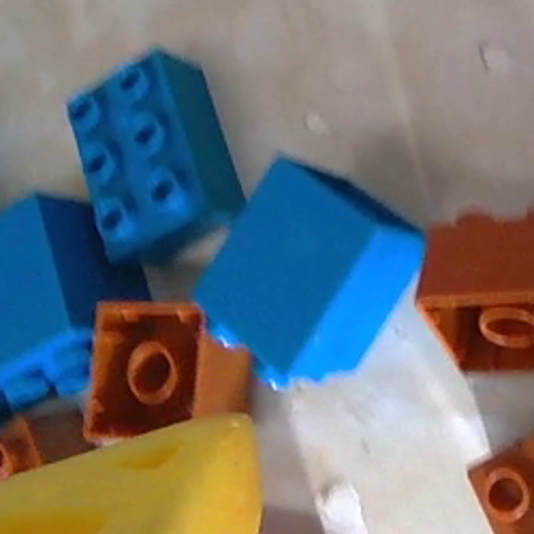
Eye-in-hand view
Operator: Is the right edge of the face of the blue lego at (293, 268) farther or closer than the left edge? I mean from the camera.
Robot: Closer.
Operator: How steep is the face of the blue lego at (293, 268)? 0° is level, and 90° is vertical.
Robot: 1 deg.
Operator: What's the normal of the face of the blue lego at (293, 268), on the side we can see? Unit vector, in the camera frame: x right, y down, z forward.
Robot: (-0.53, -0.08, -0.84)
